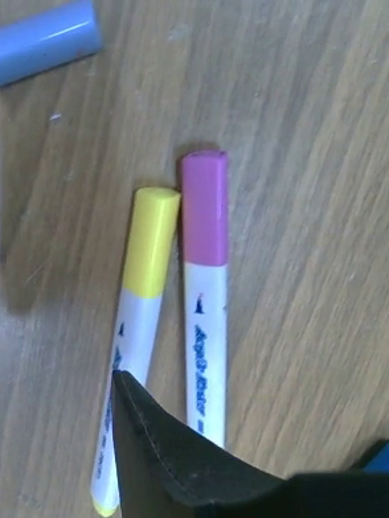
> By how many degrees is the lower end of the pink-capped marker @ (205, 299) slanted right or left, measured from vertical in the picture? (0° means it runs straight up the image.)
0°.
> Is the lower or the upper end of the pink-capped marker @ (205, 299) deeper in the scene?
Lower.
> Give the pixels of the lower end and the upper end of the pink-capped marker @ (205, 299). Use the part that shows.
(204, 446) and (206, 150)
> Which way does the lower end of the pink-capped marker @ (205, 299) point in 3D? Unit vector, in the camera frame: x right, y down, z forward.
[0.01, 0.93, 0.36]
